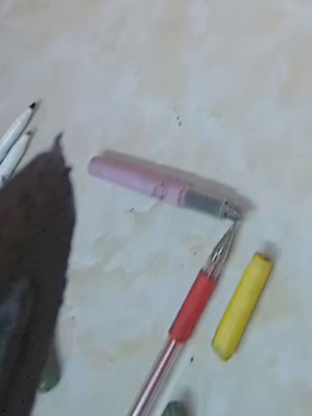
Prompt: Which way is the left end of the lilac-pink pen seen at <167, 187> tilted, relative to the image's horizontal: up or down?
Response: up

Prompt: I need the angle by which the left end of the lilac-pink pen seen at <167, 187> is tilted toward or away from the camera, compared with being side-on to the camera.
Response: 41° away from the camera

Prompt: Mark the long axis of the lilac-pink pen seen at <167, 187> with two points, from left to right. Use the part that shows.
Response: <91, 158> and <242, 216>

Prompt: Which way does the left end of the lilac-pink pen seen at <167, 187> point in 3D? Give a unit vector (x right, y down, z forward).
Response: [-0.70, -0.29, 0.66]

